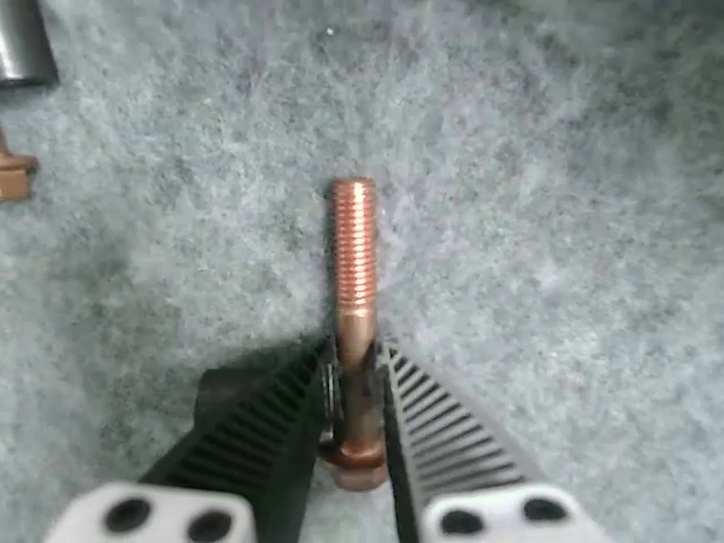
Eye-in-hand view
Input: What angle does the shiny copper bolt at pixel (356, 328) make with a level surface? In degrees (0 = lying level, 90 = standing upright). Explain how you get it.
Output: Ends: upper (351, 178); lower (361, 490)
Axis, lower to upper (right, down, forward): x=-0.03, y=-0.97, z=-0.23
Up: x=-0.14, y=0.34, z=-0.93
Result: 6 deg
